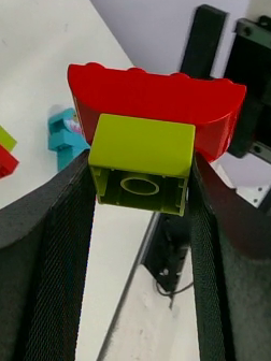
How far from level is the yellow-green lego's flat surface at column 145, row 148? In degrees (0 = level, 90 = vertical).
53 degrees
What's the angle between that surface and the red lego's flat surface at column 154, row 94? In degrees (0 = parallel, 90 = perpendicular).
2 degrees
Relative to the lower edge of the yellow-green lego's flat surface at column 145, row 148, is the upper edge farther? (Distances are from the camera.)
yep
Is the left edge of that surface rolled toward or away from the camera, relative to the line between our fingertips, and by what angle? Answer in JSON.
{"direction": "toward", "degrees": 1}
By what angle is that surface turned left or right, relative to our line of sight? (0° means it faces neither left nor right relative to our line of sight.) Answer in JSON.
{"direction": "left", "degrees": 1}
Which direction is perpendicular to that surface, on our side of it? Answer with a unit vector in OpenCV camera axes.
x=-0.03, y=-0.37, z=-0.93
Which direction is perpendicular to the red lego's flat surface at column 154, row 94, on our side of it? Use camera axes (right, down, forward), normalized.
x=-0.04, y=-0.33, z=-0.94
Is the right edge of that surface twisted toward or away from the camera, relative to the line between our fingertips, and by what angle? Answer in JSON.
{"direction": "none", "degrees": 0}
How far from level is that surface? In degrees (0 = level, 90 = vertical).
54 degrees
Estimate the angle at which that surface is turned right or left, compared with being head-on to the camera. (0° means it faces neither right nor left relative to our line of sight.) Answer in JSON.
{"direction": "none", "degrees": 0}
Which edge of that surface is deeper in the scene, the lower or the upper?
upper
